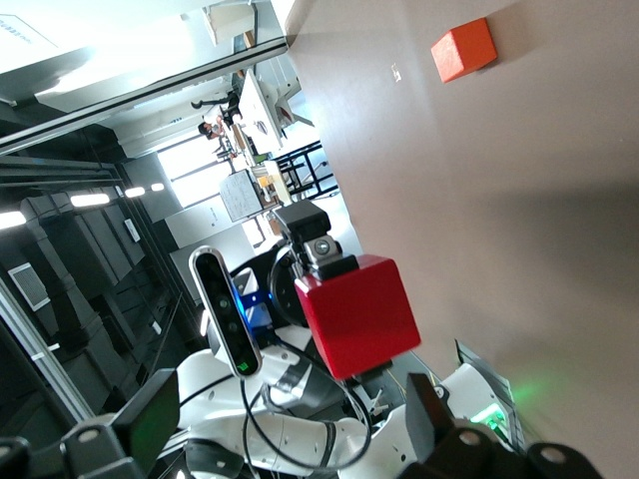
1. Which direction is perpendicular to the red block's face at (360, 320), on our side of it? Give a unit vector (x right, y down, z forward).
(0.16, 0.02, -0.99)
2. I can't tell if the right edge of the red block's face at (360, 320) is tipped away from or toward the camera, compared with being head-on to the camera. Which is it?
away
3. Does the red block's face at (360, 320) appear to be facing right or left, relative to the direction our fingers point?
right
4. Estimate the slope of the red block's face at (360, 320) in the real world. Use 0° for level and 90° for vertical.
90 deg
